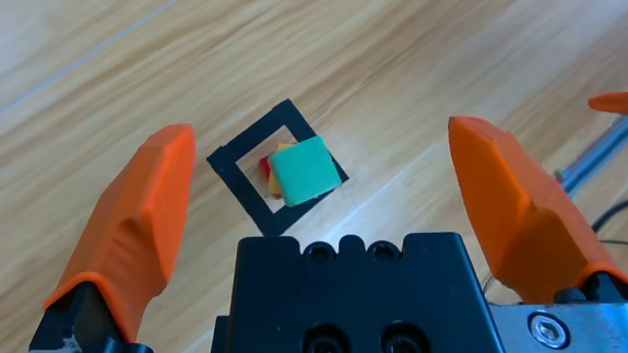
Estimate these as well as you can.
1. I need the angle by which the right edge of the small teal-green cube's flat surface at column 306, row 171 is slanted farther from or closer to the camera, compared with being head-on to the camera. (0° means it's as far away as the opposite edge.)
8° farther from the camera
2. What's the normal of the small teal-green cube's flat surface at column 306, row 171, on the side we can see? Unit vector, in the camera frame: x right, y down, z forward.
[0.16, -0.03, -0.99]
